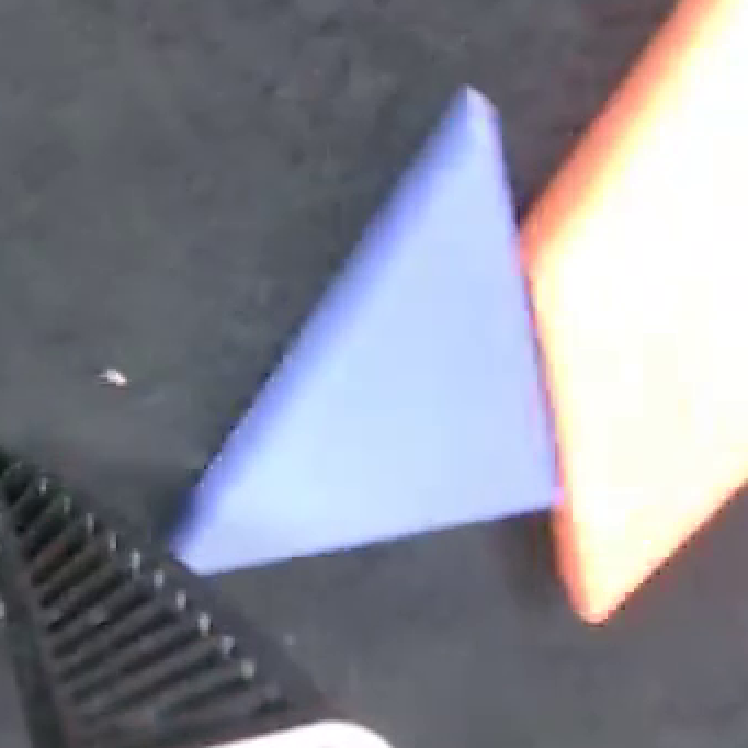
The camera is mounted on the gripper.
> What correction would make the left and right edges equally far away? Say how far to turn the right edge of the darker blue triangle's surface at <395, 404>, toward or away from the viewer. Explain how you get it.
Normal (right, down, forward): (0.17, 0.44, -0.88)
Result: turn it 12° toward the viewer
